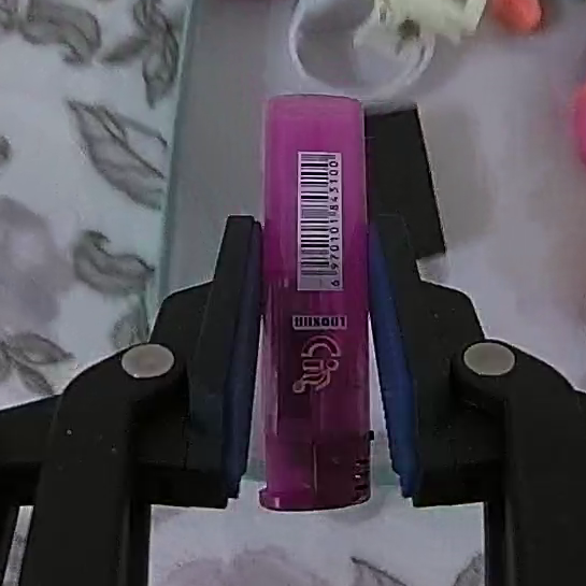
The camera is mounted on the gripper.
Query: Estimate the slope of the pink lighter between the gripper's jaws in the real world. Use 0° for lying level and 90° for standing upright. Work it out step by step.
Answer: Ends: upper x=314, y=95; lower x=315, y=510
Axis, lower to upper (right, down, forward): (0.00, -1.00, 0.05)
Up: (0.12, -0.08, -0.99)
Result: 1 deg
